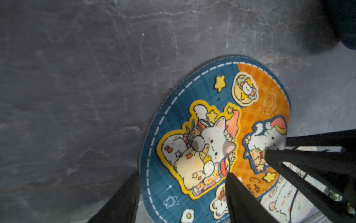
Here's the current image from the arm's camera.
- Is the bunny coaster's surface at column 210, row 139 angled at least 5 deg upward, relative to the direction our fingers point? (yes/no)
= yes
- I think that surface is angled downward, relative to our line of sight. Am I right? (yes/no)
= yes
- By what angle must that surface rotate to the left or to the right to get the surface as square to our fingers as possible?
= turn it 21 deg to the left
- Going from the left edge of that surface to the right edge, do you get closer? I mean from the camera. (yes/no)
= no
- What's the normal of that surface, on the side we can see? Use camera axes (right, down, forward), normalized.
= (0.35, 0.22, -0.91)
